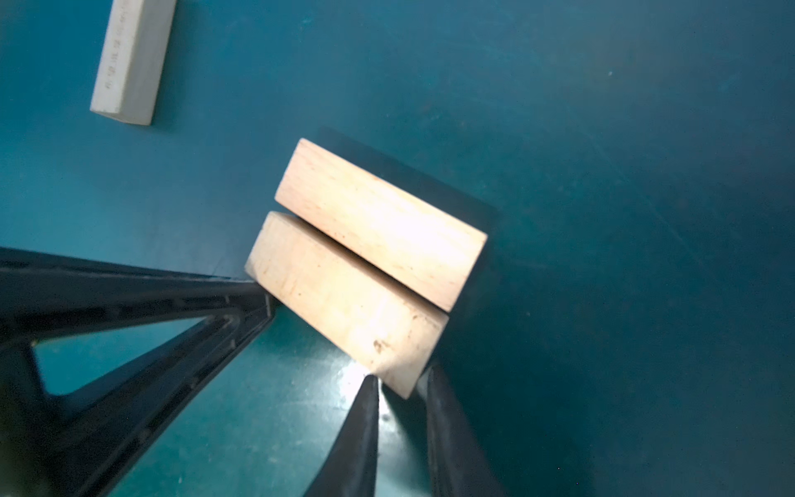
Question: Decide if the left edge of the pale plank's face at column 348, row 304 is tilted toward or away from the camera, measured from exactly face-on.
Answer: away

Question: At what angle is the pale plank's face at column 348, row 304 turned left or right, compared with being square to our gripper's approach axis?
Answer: 20 deg left

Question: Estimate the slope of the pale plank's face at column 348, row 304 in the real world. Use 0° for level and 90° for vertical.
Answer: 1 deg

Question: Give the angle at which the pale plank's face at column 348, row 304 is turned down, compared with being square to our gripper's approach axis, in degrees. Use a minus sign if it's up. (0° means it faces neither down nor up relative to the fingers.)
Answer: -31

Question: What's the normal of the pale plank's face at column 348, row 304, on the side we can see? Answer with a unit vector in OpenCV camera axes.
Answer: x=-0.30, y=-0.01, z=-0.96

